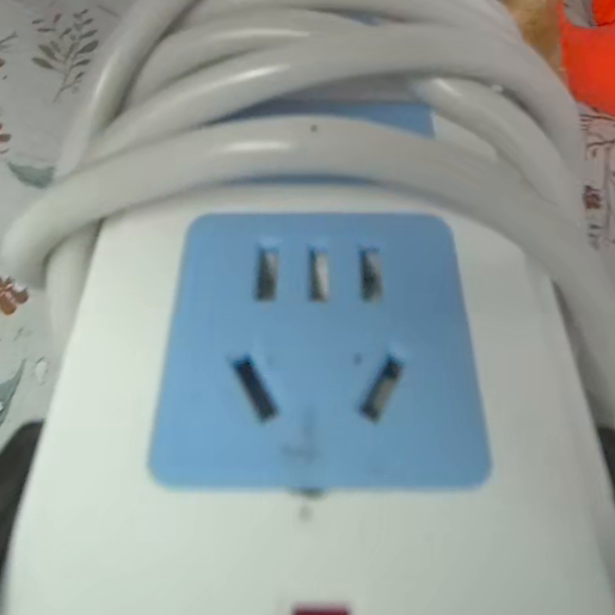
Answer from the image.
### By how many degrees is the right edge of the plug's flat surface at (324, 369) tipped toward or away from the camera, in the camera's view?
Away by 3 deg

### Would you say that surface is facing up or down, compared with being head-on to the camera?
Up

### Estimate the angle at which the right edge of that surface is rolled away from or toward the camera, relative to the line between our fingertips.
Away by 2 deg

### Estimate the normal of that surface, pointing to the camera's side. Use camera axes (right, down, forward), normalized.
(0.03, -0.55, -0.84)

